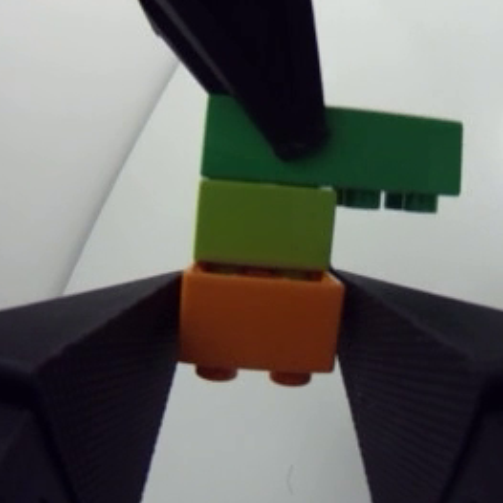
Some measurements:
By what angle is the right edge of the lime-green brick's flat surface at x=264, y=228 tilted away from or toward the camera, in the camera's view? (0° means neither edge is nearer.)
2° away
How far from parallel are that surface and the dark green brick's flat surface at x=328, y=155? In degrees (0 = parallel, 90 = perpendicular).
1°
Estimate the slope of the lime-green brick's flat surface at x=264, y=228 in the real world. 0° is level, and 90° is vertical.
56°
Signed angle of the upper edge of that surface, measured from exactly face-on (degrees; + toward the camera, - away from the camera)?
4
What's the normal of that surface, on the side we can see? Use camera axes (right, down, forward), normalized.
(0.00, 0.13, -0.99)
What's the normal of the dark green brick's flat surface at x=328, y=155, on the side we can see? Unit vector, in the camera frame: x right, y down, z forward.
(0.00, 0.11, -0.99)
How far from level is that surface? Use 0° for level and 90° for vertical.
56°
